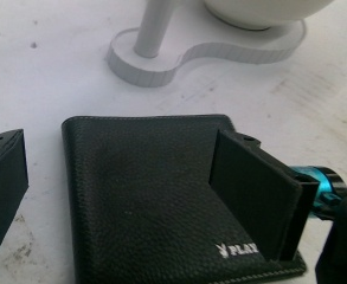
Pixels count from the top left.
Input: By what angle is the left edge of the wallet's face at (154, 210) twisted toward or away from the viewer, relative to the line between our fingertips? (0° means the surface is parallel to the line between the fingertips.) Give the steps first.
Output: Normal (right, down, forward): (0.36, -0.54, -0.76)
Line between the fingertips: (0.96, 0.00, 0.29)
Result: Toward by 7 degrees.
